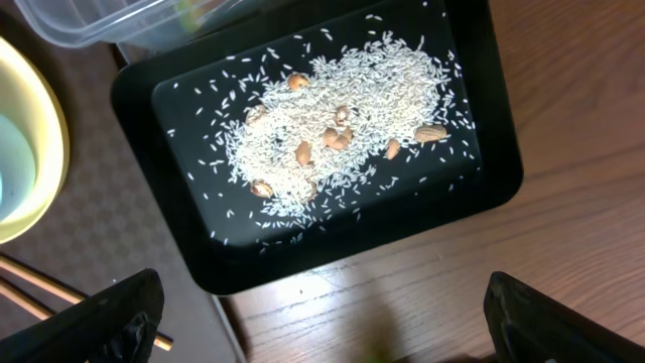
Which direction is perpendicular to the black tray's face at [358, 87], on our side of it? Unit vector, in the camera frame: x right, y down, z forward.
x=0.04, y=0.22, z=-0.98
